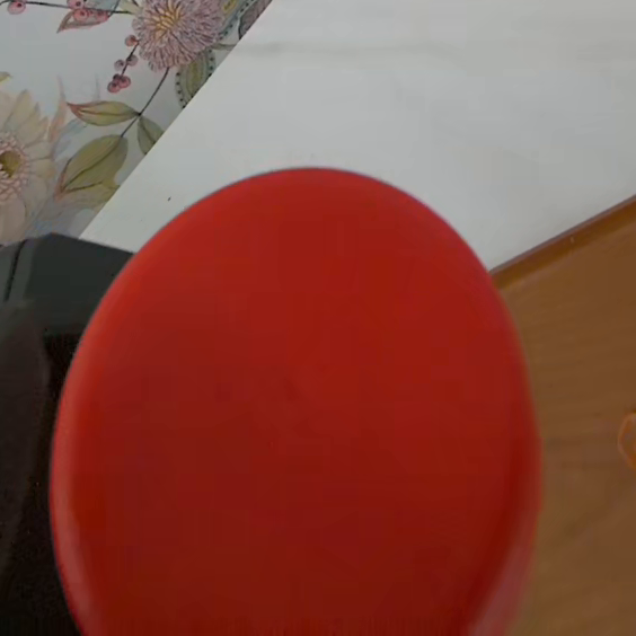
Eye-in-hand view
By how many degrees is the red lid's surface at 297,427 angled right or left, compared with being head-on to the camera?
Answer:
0 degrees
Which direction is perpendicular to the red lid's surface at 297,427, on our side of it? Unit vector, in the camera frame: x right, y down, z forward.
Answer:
x=0.03, y=-0.11, z=-0.99
